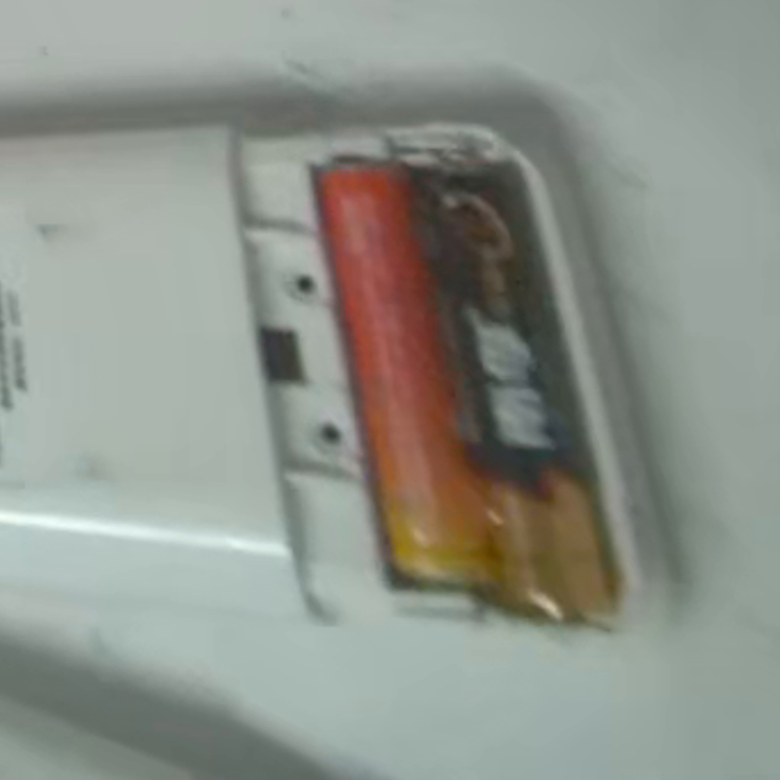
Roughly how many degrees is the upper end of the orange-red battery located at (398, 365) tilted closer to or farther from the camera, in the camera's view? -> farther from the camera by 5°
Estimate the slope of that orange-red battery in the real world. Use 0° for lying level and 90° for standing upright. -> 2°
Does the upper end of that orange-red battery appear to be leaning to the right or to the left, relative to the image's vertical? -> to the left
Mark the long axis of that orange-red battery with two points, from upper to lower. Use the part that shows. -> (363, 163) and (438, 586)
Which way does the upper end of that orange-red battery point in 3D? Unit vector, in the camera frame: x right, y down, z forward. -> (-0.05, -1.00, 0.07)
